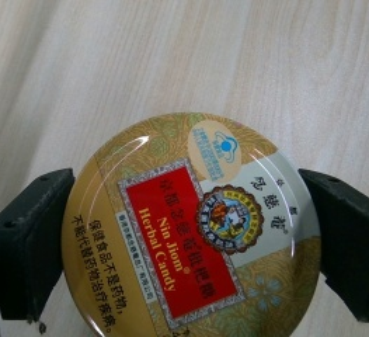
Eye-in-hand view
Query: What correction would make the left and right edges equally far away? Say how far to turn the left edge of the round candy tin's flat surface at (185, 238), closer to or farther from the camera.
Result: Turn it farther from the camera by 4 deg
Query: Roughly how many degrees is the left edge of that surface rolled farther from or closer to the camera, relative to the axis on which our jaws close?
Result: Farther from the camera by 1 deg
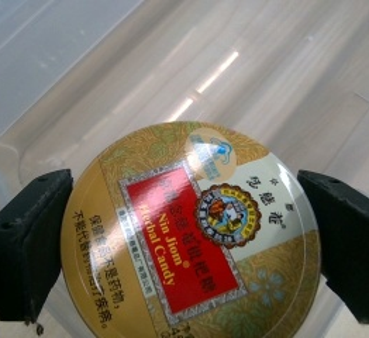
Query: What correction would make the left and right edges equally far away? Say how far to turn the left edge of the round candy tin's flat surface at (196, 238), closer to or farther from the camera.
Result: Turn it farther from the camera by 6 deg
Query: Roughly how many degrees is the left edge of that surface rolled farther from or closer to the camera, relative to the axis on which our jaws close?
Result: Farther from the camera by 1 deg
